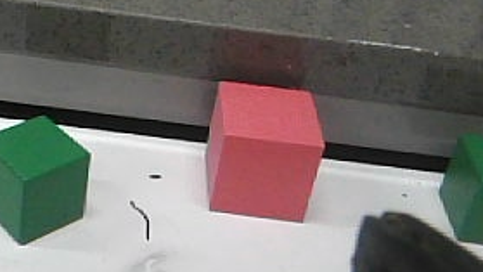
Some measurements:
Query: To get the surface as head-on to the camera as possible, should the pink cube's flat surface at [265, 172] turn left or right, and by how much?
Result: Turn it 6 deg left.
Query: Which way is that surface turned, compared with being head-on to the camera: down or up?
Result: Down.
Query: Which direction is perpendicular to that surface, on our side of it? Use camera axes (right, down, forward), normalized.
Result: [0.06, 0.58, -0.81]
